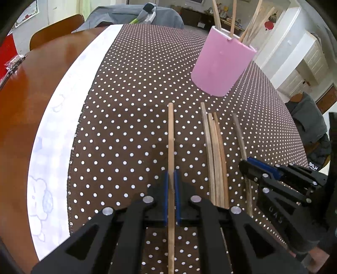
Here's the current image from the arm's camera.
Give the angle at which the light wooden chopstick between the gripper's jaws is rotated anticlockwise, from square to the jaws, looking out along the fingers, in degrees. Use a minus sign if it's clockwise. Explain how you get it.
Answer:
Ends: upper (x=170, y=102); lower (x=171, y=273)
Axis, lower to upper (right, down, forward): [0.00, -0.88, 0.47]
Fingers: [0.00, -0.24, 0.97]
Result: 0
